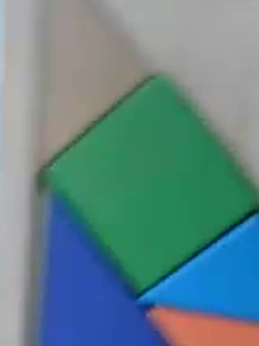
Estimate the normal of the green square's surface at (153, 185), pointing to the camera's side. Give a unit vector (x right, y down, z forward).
(-0.10, 0.08, -0.99)

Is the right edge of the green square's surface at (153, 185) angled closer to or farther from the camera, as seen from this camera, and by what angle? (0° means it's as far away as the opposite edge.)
4° closer.

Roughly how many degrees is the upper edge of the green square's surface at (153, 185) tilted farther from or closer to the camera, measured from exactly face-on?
6° closer.

